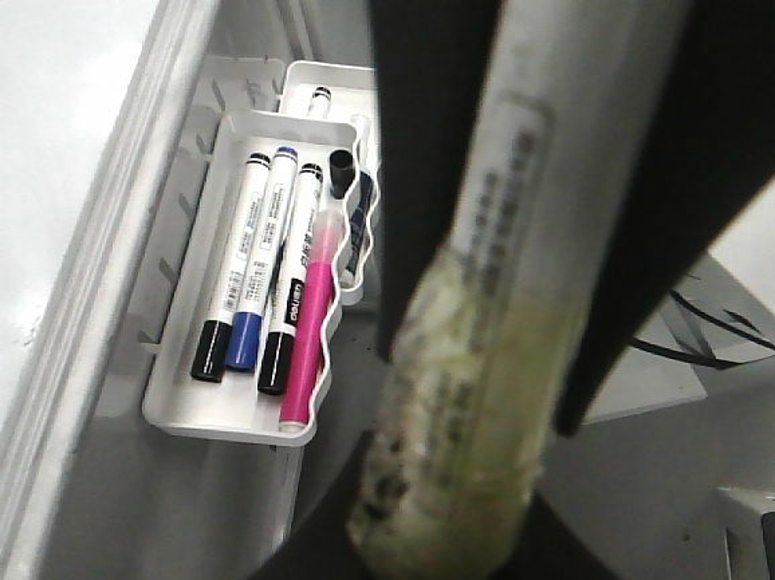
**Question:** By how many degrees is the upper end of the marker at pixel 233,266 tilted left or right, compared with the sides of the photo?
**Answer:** Right by 15°.

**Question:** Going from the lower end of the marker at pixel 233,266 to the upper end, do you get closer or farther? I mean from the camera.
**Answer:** Farther.

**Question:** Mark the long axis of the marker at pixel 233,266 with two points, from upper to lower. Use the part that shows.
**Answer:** 262,154 and 202,380

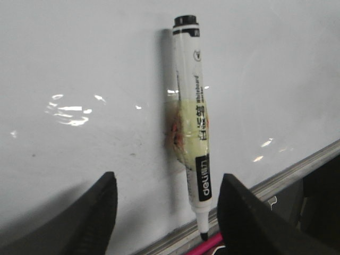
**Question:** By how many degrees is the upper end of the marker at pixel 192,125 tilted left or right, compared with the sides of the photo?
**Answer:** Left by 5°.

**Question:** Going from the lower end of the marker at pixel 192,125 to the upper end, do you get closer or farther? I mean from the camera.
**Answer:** Closer.

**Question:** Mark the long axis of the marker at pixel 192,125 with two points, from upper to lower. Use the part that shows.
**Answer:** 182,15 and 203,240

